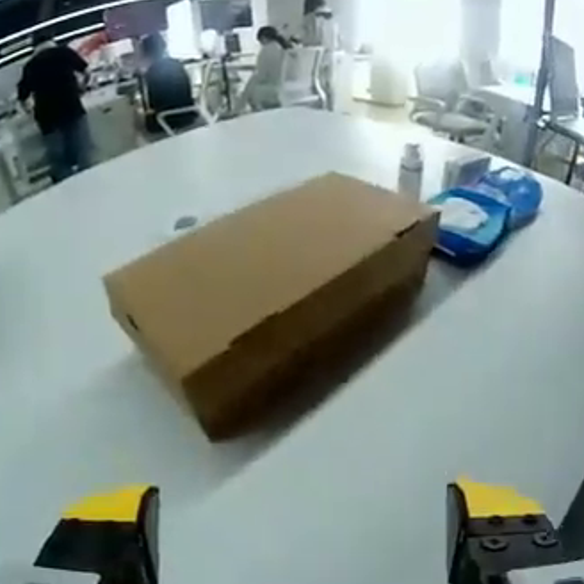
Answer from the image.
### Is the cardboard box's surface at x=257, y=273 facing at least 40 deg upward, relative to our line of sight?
Yes

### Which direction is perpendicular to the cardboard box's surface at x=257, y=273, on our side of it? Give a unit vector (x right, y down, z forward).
(-0.07, -0.75, -0.65)

